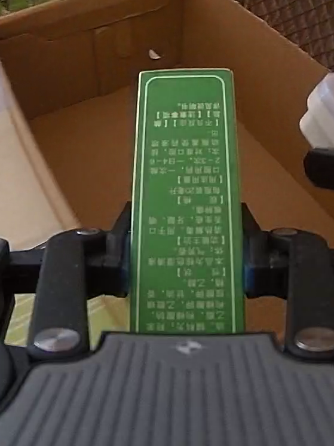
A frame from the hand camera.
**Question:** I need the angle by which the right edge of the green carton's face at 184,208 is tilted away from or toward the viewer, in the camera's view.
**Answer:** toward the viewer by 1 deg

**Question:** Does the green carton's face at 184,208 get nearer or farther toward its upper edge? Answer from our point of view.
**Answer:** farther

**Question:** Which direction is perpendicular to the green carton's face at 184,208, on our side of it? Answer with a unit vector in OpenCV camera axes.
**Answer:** x=-0.06, y=-0.26, z=-0.96

